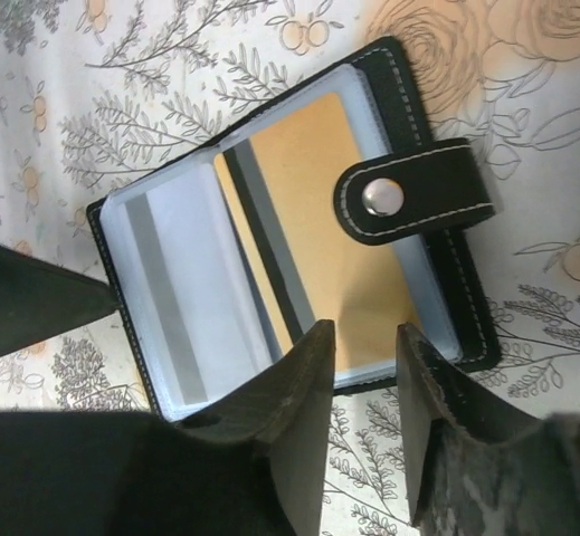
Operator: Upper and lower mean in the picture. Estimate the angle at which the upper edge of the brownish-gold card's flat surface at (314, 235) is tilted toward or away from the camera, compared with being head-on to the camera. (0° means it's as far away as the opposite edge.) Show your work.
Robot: Normal (right, down, forward): (-0.55, 0.16, -0.82)
Result: Toward the camera by 6 deg
